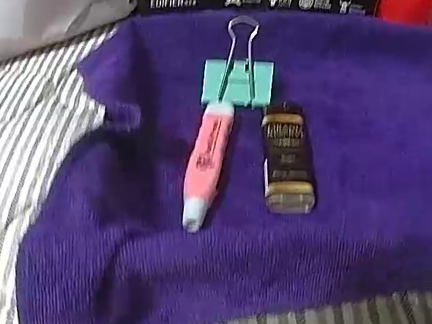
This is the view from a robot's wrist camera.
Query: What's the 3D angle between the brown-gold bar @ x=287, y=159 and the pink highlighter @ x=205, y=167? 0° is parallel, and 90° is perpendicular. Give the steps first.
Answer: Ends: upper x=282, y=104; lower x=292, y=215
Axis, lower to upper (right, down, forward): x=0.04, y=-0.66, z=0.75
Other ends: upper x=220, y=103; lower x=191, y=231
Other axis, lower to upper: x=0.13, y=-0.68, z=0.72
Result: 6°
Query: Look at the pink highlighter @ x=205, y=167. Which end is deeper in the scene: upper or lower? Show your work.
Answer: Ends: lower x=191, y=231; upper x=220, y=103
Axis, upper to lower (right, down, forward): x=-0.13, y=0.68, z=-0.72
Result: upper
